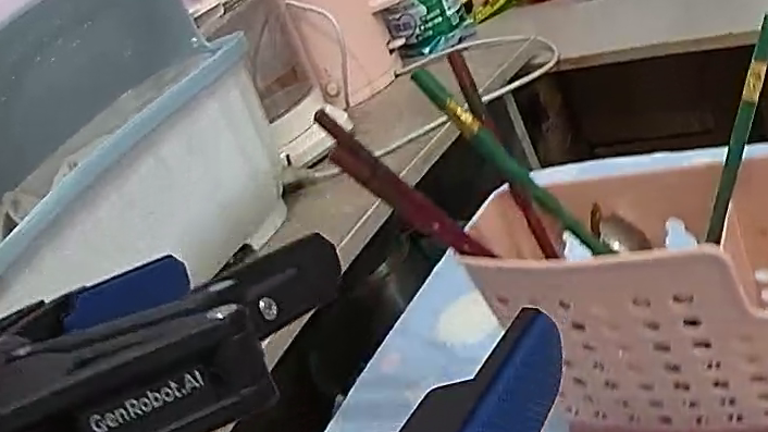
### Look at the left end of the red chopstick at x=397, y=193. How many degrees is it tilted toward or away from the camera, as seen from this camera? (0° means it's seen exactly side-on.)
16 degrees toward the camera

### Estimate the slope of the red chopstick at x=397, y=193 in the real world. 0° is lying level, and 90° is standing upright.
67 degrees

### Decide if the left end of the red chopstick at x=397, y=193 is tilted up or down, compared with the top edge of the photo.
up

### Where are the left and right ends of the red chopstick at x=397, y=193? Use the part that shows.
x=311, y=120 and x=487, y=263

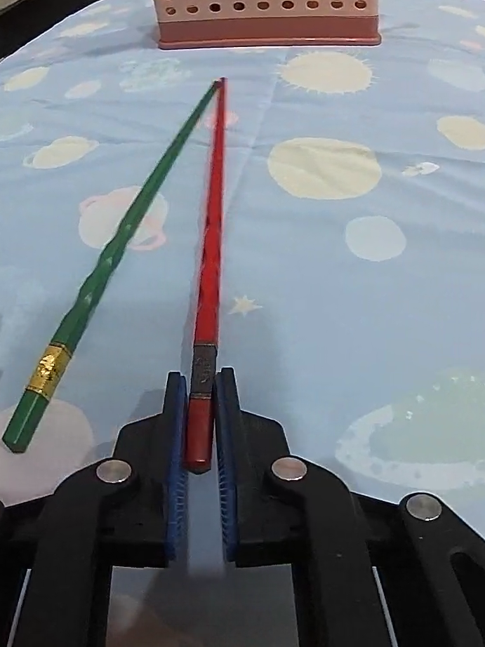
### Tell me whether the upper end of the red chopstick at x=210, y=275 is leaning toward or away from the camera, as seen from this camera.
away from the camera

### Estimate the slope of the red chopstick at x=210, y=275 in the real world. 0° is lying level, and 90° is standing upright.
2 degrees

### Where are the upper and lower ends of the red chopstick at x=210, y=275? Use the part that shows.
x=222, y=78 and x=196, y=472

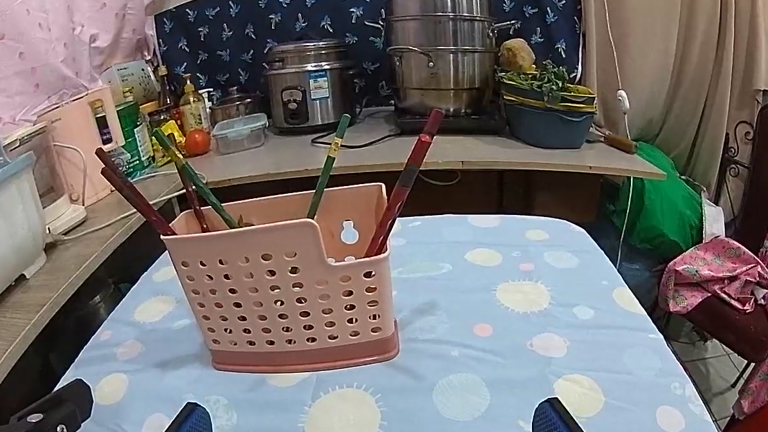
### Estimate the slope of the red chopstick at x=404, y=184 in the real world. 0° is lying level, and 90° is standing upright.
58 degrees

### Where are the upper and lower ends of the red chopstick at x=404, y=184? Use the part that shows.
x=439, y=109 and x=370, y=259

